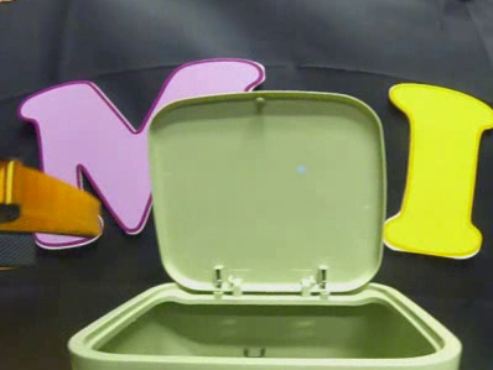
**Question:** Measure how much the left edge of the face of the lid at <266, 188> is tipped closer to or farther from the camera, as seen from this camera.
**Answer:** 4° farther.

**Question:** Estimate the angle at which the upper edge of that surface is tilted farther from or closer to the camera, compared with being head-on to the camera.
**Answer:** 0°.

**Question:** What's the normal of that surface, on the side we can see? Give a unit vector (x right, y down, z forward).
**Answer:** x=-0.12, y=-0.01, z=-0.99

